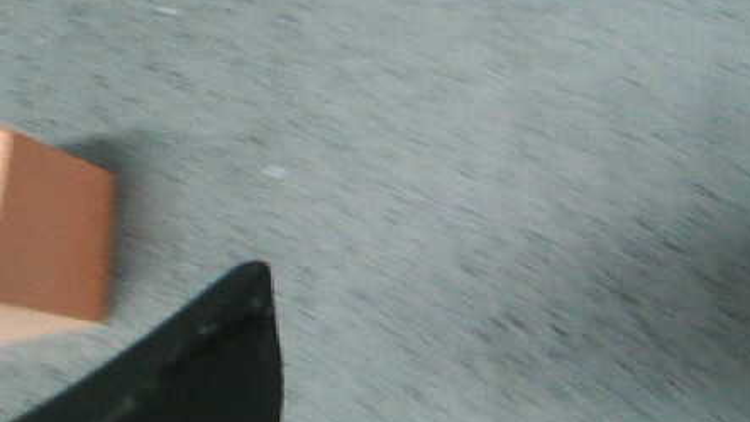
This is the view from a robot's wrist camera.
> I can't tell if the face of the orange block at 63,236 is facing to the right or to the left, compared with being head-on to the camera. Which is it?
Right.
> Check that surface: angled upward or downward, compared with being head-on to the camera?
Up.
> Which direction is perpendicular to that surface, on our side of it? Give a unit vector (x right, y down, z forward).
(0.95, -0.13, -0.29)
